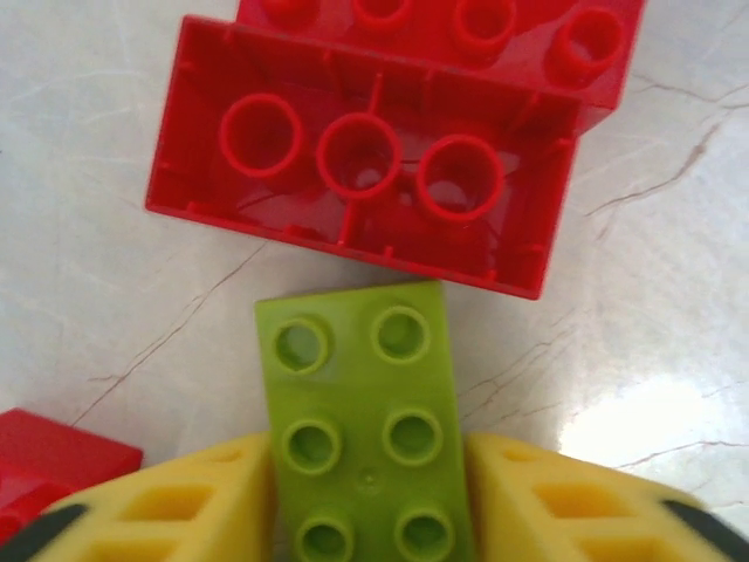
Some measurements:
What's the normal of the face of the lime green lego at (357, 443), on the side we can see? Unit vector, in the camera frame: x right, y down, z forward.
x=-0.06, y=0.04, z=-1.00
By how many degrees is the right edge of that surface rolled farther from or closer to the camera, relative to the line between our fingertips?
4 deg closer.
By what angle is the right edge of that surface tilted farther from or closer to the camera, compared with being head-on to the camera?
6 deg closer.
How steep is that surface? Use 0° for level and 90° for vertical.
1 deg.
